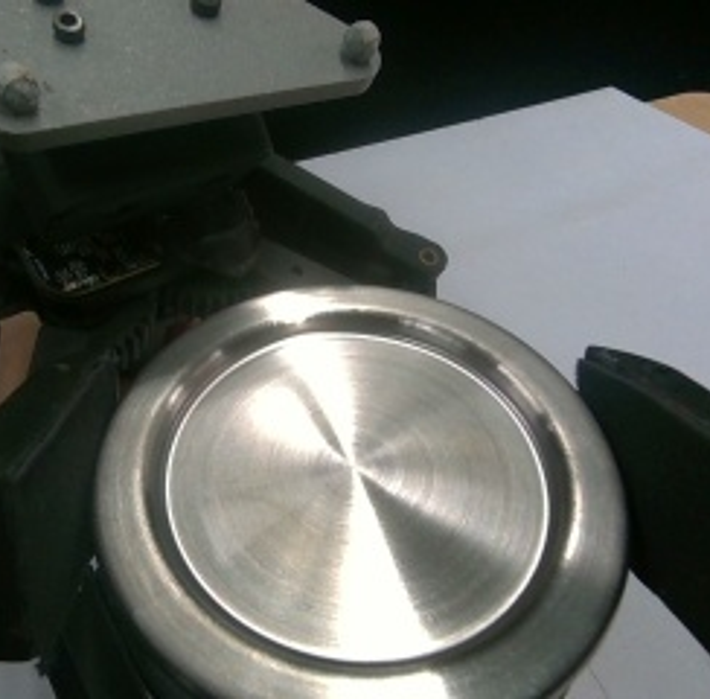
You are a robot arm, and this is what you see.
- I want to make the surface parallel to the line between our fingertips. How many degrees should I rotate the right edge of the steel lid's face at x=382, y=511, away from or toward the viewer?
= Turn it away from the viewer by 1°
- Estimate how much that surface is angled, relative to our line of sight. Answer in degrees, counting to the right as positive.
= 7
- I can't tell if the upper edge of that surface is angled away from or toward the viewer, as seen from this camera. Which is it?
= Away from the viewer
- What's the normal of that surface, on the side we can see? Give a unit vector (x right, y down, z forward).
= (0.07, -0.57, -0.82)
